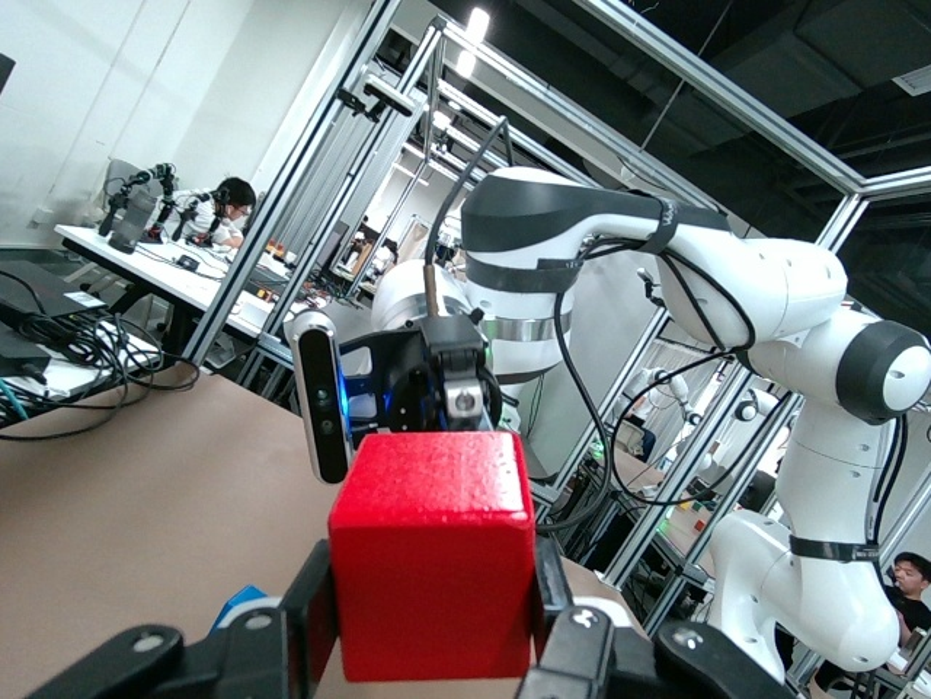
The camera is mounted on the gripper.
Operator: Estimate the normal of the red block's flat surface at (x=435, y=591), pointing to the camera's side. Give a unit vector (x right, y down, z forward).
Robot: (-0.01, 0.23, -0.97)
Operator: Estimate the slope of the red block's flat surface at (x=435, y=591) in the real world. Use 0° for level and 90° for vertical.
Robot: 83°
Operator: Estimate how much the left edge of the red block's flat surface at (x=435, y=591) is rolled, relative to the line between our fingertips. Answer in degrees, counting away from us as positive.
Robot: 0
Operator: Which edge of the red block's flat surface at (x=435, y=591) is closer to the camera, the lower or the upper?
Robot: Upper
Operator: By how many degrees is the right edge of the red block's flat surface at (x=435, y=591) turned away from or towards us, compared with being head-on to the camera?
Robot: Towards by 4°
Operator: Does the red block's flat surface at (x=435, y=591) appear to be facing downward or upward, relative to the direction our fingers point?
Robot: Down
